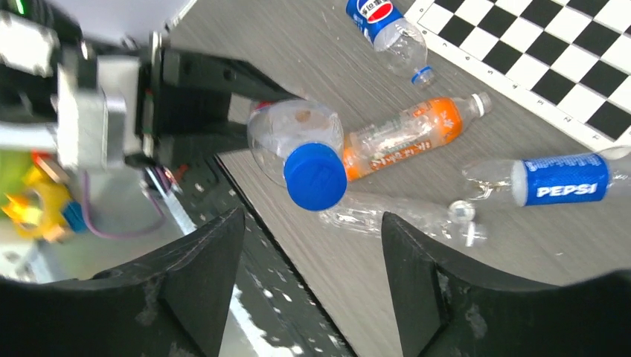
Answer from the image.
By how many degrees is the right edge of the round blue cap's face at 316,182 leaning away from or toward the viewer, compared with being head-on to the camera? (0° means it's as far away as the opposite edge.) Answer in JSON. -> {"direction": "none", "degrees": 0}
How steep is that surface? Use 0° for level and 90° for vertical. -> 27 degrees
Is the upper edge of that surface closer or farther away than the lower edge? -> closer
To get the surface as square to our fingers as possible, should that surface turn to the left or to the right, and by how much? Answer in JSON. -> {"turn": "none", "degrees": 0}
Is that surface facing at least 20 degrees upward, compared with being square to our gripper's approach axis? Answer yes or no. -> yes
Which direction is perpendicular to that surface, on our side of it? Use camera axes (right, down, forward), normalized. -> (-0.01, 0.22, -0.98)
